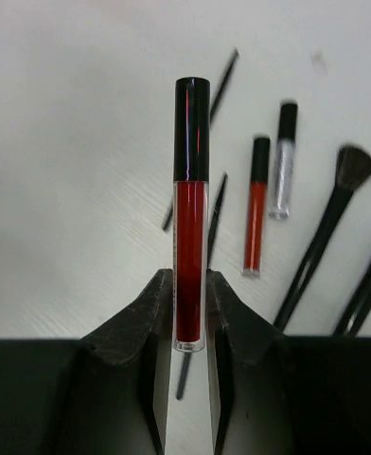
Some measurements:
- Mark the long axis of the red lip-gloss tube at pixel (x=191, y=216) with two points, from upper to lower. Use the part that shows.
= (x=192, y=78) and (x=190, y=352)
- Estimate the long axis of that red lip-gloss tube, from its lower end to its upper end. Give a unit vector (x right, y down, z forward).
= x=0.01, y=-1.00, z=-0.02
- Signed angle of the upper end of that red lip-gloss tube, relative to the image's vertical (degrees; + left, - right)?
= -1
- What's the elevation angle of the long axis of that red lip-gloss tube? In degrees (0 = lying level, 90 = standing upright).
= 15°
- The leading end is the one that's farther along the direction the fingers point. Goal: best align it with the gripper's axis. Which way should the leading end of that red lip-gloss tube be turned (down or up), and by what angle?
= turn it down by 42°
